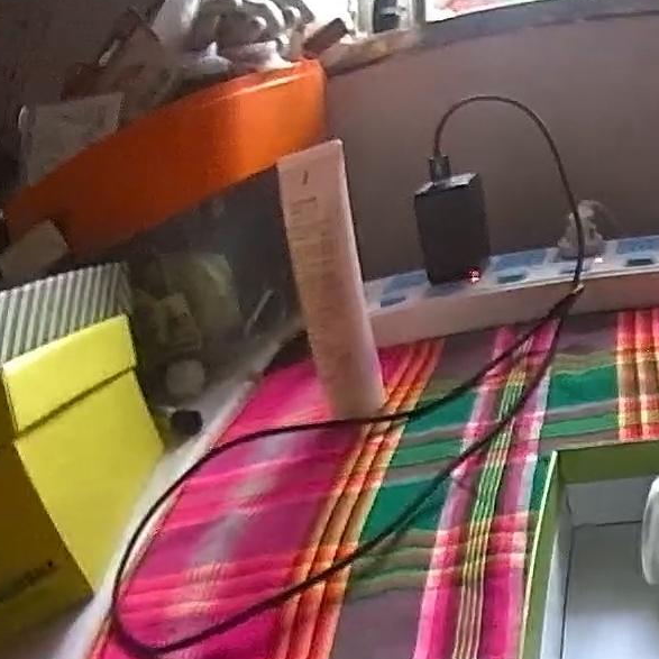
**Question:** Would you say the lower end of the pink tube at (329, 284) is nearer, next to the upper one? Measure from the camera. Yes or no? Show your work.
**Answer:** Ends: lower (362, 421); upper (309, 146)
Axis, upper to lower (right, down, forward): (0.28, 0.93, 0.23)
Result: No.

